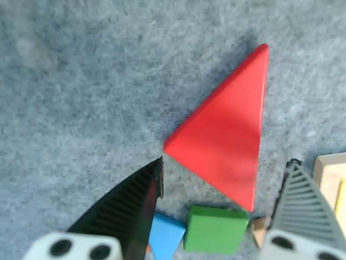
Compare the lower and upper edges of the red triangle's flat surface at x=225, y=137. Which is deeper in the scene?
Lower
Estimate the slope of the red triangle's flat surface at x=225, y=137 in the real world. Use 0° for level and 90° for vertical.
2 degrees
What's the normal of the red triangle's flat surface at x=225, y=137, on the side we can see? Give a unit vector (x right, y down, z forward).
x=-0.05, y=0.50, z=-0.86
